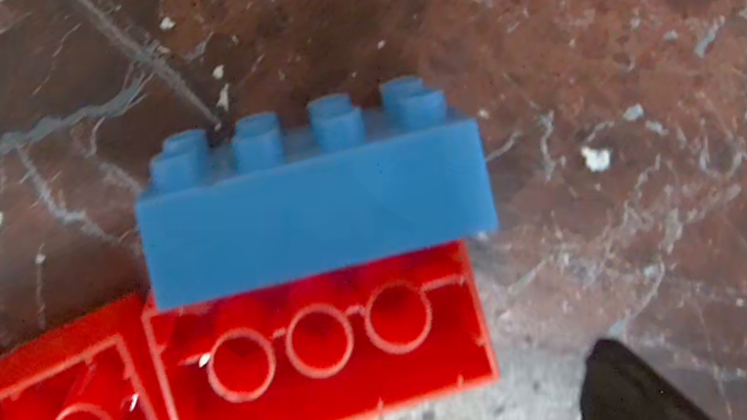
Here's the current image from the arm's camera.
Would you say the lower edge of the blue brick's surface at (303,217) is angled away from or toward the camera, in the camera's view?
away
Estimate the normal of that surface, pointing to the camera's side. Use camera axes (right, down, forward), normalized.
[0.16, 0.30, -0.94]
